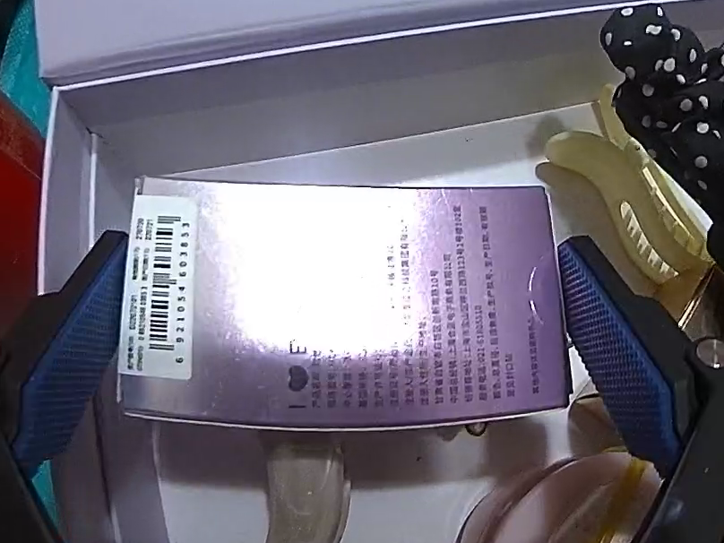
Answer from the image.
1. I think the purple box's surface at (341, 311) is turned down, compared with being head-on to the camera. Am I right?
no
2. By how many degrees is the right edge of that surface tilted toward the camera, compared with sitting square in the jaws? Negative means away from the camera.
-5
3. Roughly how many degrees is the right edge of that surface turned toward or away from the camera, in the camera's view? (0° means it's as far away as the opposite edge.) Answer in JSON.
{"direction": "away", "degrees": 6}
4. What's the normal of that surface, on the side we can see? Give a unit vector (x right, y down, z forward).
(0.13, -0.23, -0.96)
